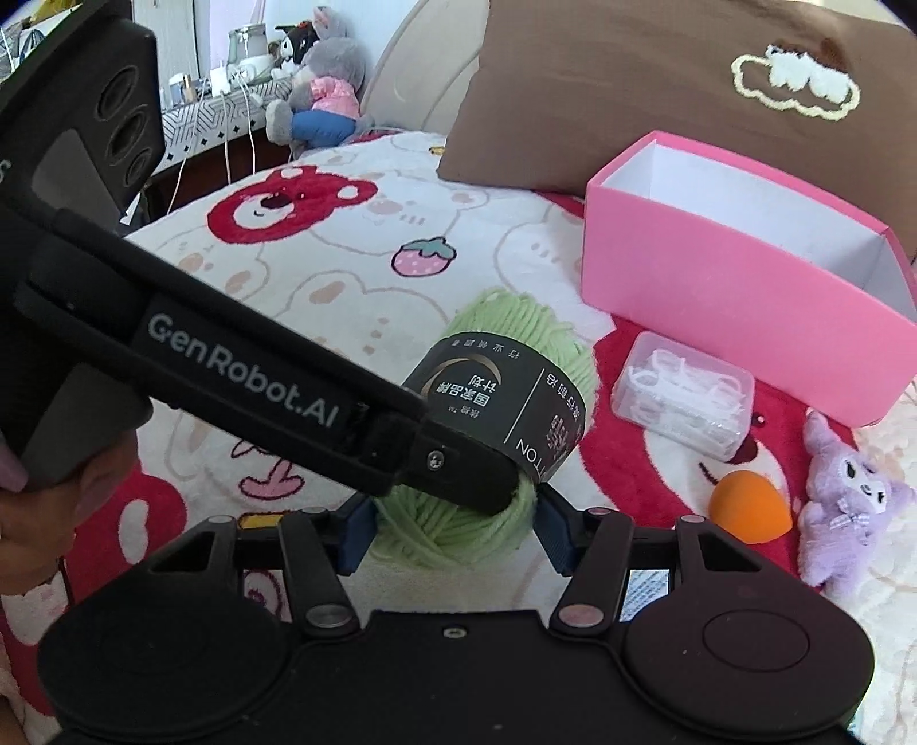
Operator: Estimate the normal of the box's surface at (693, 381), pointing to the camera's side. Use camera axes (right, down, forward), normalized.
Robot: x=-0.10, y=-0.64, z=-0.76
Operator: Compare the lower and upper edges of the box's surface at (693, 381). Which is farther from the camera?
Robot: upper
